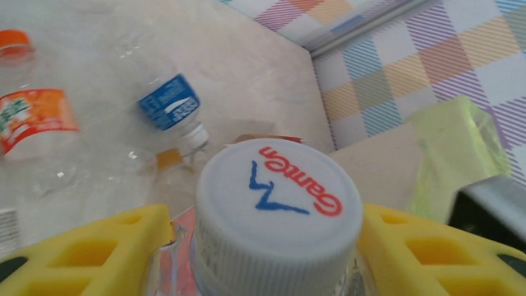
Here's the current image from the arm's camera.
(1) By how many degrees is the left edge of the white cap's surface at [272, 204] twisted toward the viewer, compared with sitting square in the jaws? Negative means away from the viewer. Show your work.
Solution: Normal (right, down, forward): [0.10, -0.78, -0.61]
Line between the fingertips: [1.00, -0.01, 0.01]
Result: 6
